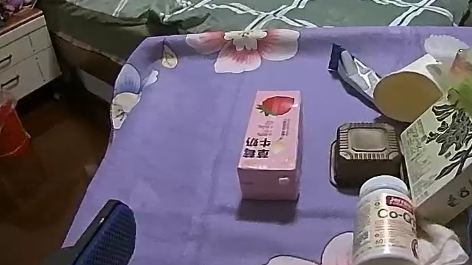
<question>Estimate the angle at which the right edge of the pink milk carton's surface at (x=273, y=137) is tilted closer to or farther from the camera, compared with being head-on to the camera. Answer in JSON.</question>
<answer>{"direction": "closer", "degrees": 5}</answer>
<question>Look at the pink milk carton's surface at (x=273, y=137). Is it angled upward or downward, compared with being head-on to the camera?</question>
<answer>Up.</answer>
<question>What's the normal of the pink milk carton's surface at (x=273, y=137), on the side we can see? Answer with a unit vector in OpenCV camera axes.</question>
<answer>x=-0.11, y=-0.78, z=-0.62</answer>
